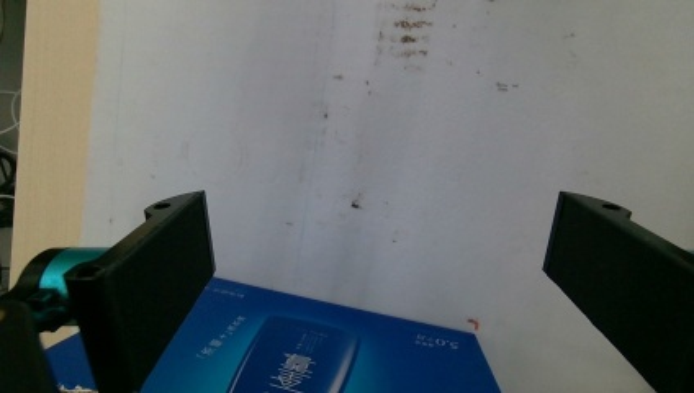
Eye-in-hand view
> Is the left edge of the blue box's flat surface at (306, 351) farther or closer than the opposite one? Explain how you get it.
Normal (right, down, forward): x=0.18, y=-0.98, z=-0.11
Result: closer
